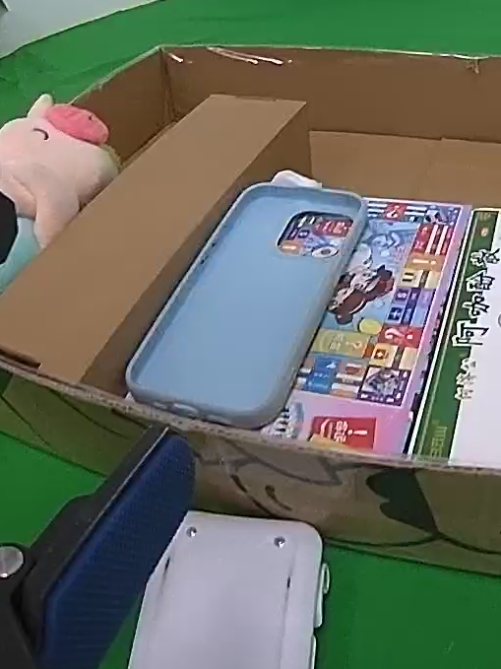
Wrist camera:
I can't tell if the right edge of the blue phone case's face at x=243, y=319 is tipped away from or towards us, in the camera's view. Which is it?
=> Towards us.
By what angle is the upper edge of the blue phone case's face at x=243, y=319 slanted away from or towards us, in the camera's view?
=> 46° away from us.
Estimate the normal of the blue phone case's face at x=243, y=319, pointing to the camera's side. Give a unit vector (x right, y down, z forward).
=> x=-0.16, y=-0.70, z=-0.70
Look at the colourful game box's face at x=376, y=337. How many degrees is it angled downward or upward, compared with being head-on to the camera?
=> 44° upward.
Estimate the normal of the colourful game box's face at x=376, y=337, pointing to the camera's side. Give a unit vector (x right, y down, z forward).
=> x=-0.23, y=-0.69, z=-0.69
